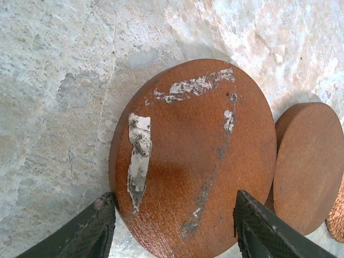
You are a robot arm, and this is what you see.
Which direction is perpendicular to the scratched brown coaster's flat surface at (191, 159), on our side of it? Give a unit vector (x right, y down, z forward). (0.51, 0.07, -0.86)
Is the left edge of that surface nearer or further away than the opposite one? nearer
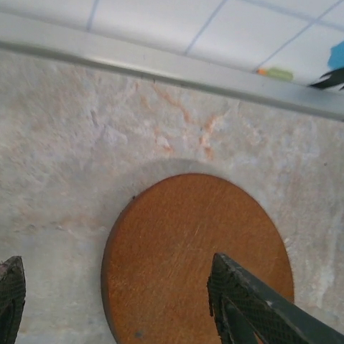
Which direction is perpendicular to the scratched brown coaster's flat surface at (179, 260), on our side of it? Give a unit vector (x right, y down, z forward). (0.49, -0.28, -0.83)
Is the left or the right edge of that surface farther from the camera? the right edge
